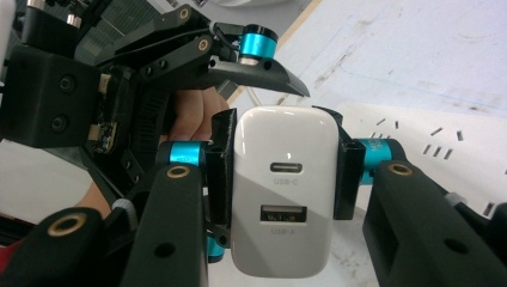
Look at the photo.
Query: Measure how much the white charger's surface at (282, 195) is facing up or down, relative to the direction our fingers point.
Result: 14 deg up
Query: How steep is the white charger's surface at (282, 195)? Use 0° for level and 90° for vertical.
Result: 59 deg
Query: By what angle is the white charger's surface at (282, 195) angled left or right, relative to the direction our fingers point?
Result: 3 deg left
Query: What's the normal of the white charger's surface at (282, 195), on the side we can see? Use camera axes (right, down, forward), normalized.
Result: x=-0.04, y=0.07, z=-1.00
